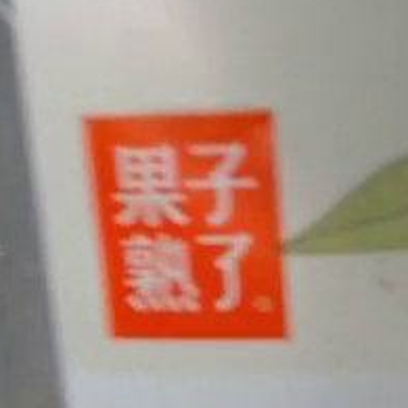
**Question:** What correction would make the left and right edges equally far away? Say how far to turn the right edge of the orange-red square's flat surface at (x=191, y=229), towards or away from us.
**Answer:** Turn it 16° away from us

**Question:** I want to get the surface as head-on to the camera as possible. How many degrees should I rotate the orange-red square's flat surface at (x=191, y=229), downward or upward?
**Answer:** Turn it 8° upward

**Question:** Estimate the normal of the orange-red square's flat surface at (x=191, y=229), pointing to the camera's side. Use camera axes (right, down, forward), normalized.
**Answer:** [-0.27, 0.10, -0.96]

